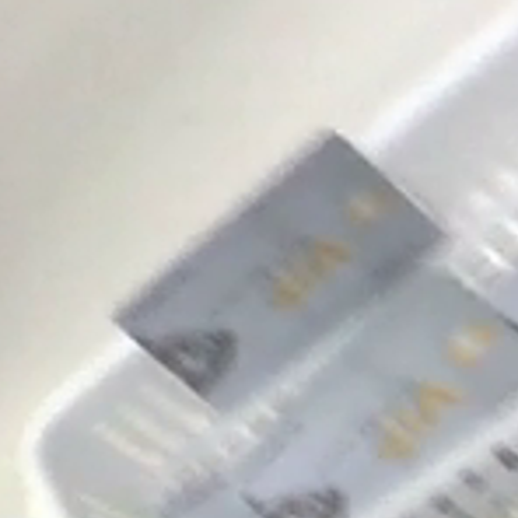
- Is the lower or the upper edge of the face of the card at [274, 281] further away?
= Lower.
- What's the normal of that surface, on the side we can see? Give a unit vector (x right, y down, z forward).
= [0.31, 0.42, -0.85]
